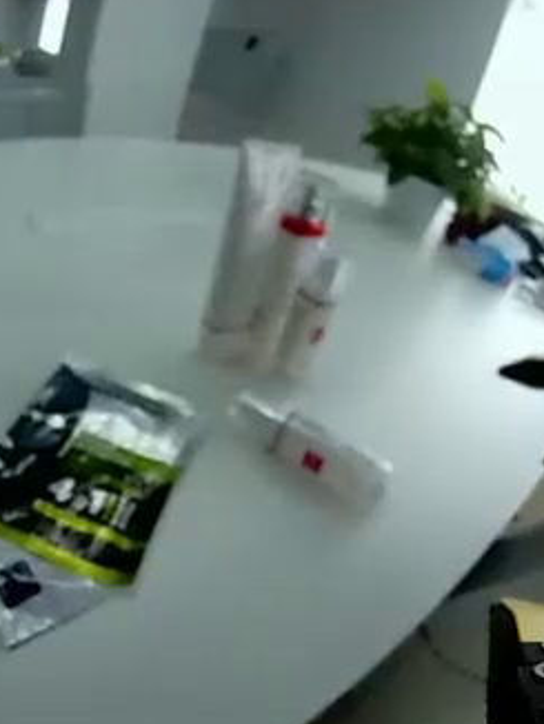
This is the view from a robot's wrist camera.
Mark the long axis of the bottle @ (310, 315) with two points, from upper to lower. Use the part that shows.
(336, 255) and (284, 376)
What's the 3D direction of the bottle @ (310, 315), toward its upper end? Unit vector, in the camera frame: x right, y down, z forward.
x=0.34, y=-0.82, z=-0.46
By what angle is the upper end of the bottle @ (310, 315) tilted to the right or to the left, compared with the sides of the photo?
To the right by 23°
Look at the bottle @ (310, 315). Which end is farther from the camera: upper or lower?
The lower end
